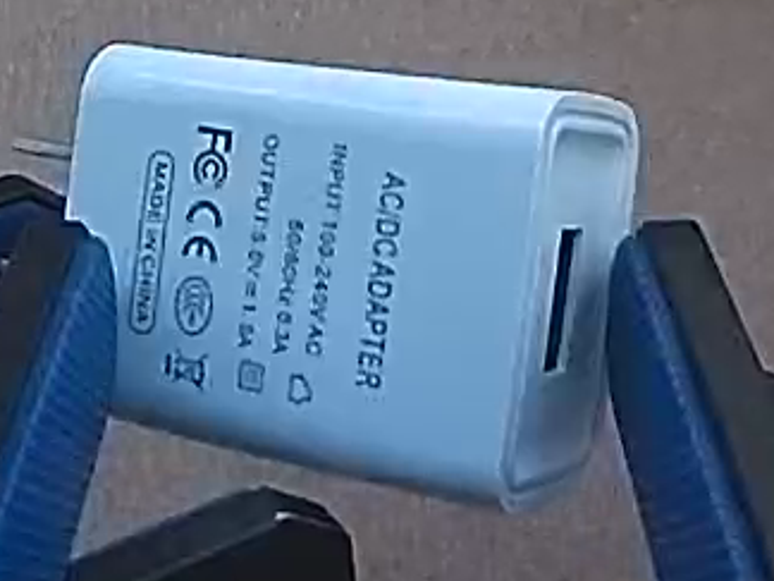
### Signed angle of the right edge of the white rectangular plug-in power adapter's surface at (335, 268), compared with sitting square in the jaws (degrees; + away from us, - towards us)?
-27

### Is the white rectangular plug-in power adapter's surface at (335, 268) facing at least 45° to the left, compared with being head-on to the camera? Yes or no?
No.

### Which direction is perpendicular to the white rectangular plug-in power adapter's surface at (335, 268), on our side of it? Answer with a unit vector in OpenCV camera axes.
(-0.44, 0.01, -0.90)

